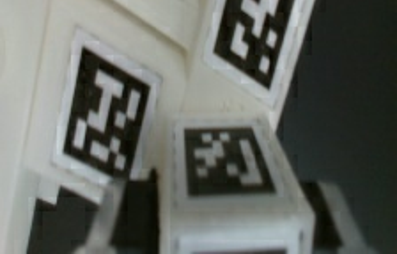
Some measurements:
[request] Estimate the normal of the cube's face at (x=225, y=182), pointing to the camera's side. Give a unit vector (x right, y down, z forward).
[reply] (0.05, -0.91, -0.41)
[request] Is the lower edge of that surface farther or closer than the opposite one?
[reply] closer
